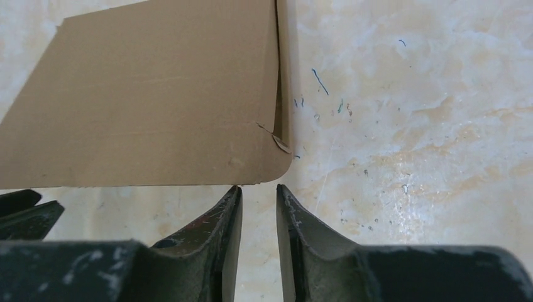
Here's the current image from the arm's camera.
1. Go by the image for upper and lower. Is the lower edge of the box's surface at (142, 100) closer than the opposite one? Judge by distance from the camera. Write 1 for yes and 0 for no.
1
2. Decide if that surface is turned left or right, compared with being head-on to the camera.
Left.
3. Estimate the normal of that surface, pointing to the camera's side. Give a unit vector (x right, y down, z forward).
x=-0.22, y=-0.44, z=-0.87
